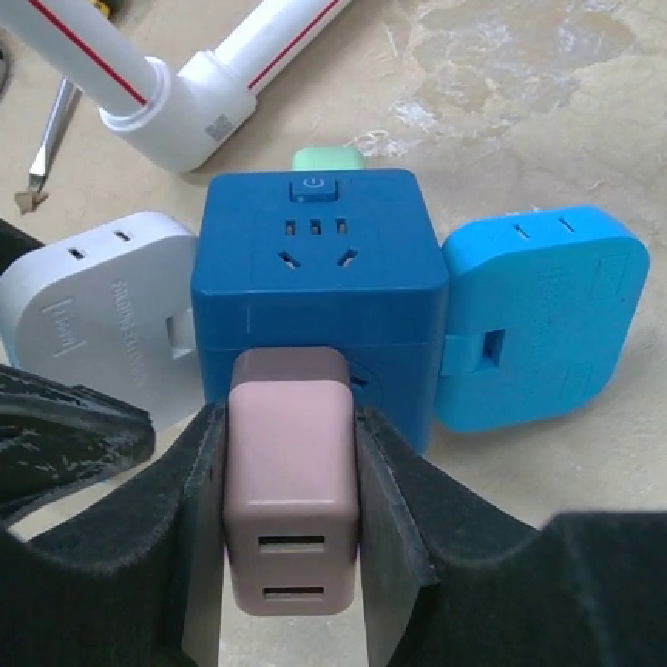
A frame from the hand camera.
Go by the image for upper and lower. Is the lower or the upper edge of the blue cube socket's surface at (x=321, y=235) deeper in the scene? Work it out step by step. Normal (right, down, forward): x=-0.01, y=-0.73, z=-0.68
Result: Upper
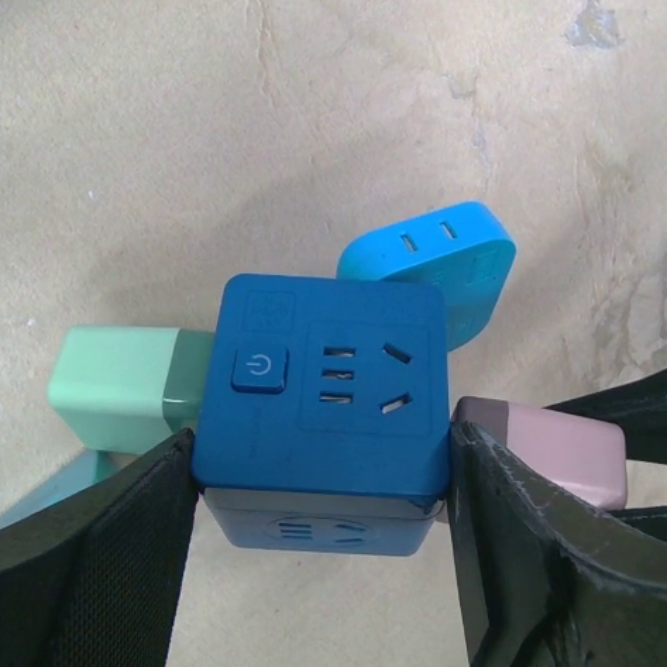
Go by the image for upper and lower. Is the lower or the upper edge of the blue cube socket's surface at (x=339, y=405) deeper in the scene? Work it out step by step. Normal (right, down, forward): x=0.02, y=-0.50, z=-0.87
Result: Upper
